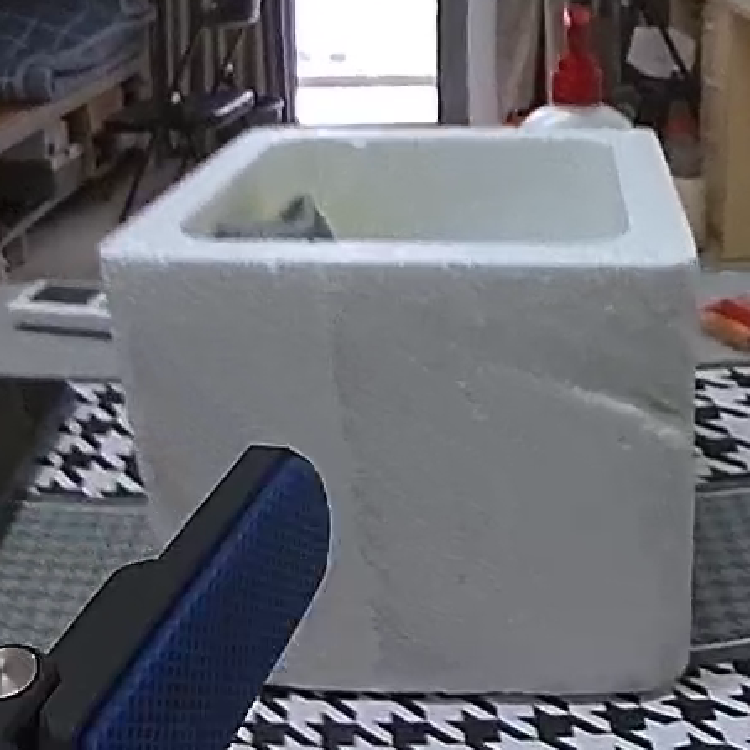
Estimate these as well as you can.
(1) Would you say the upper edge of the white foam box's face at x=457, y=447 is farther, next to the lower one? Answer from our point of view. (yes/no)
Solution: No
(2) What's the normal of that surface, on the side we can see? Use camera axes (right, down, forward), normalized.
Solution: (-0.16, 0.44, -0.88)
